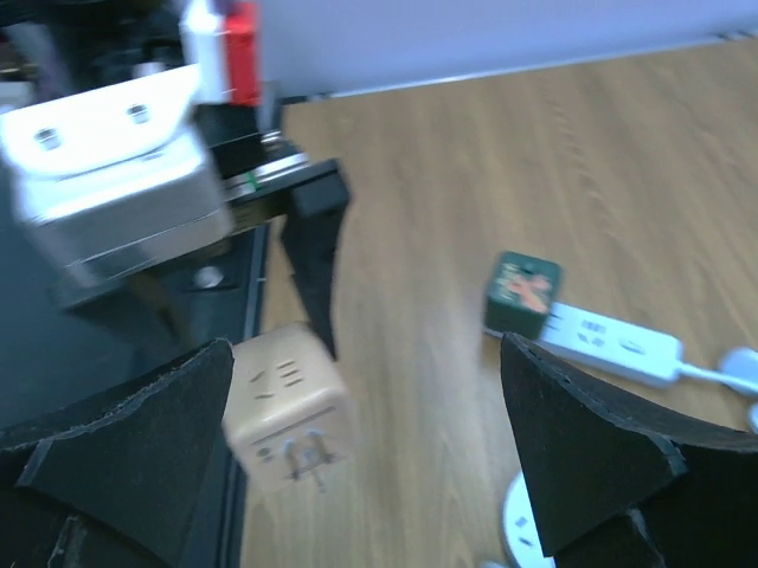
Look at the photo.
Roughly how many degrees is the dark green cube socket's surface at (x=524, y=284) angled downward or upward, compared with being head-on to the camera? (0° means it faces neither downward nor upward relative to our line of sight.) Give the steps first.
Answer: Normal (right, down, forward): [-0.13, -0.50, -0.86]
Result: 30 degrees up
